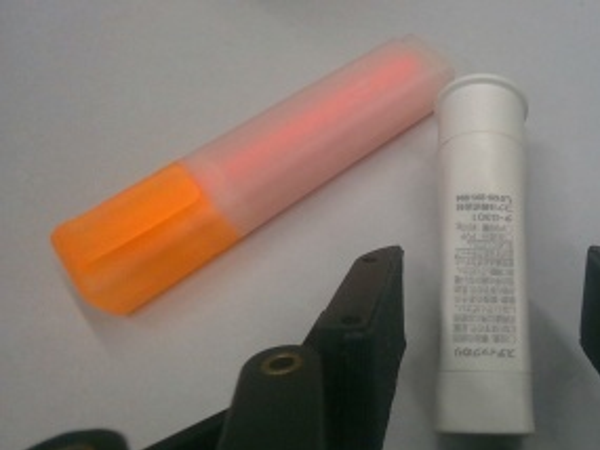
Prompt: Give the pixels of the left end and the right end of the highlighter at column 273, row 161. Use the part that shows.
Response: column 73, row 288 and column 443, row 53

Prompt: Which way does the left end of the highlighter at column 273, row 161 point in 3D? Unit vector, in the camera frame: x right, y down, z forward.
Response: x=-0.79, y=0.59, z=-0.14

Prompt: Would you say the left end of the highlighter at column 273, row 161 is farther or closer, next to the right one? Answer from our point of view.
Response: Closer

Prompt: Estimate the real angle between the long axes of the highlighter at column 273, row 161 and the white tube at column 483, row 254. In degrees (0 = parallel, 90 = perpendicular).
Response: 46°

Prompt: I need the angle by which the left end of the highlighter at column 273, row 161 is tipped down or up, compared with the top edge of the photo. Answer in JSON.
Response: {"direction": "down", "degrees": 32}

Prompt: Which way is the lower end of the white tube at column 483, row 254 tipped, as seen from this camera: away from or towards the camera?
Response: Towards

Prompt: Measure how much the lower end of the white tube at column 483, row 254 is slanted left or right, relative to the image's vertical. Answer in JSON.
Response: {"direction": "right", "degrees": 1}

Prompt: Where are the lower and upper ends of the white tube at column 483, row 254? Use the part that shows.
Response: column 487, row 434 and column 479, row 74

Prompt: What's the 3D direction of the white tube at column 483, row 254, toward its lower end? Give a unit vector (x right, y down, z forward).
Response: x=-0.14, y=0.90, z=-0.42

